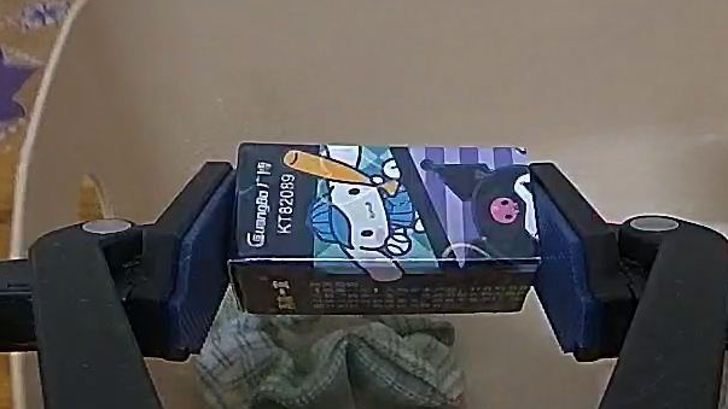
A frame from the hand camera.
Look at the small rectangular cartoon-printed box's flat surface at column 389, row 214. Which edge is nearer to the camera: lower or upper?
The lower edge
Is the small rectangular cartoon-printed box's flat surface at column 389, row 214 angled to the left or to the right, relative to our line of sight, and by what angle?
2° to the right
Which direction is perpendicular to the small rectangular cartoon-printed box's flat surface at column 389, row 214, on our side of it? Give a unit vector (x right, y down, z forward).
(0.00, -0.58, -0.82)
